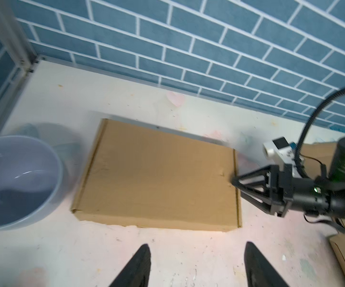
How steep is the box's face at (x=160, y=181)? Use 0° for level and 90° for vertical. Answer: 1 deg
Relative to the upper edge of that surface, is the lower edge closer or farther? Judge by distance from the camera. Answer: closer
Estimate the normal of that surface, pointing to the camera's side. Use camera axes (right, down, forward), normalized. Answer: x=0.20, y=-0.48, z=-0.85
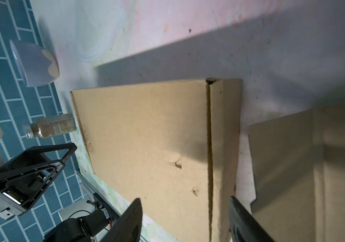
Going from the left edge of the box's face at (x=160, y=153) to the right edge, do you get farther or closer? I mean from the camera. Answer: closer
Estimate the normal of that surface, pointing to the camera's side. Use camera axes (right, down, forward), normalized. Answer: x=-0.65, y=0.24, z=-0.72
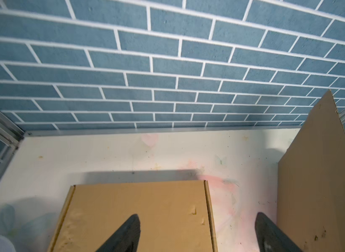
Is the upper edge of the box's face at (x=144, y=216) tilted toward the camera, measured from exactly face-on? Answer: no
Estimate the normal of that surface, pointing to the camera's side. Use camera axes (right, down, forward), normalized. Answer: x=0.07, y=-0.64, z=-0.76
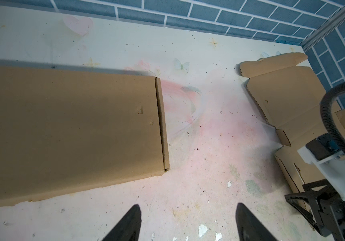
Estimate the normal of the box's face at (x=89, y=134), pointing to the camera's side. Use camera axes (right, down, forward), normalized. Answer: x=0.23, y=-0.36, z=-0.90
